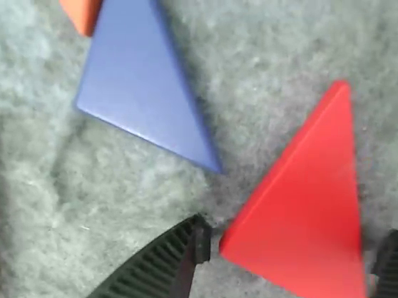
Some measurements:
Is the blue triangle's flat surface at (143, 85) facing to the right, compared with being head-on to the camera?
No.
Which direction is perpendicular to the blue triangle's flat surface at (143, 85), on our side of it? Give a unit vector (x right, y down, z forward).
[-0.14, 0.27, -0.95]
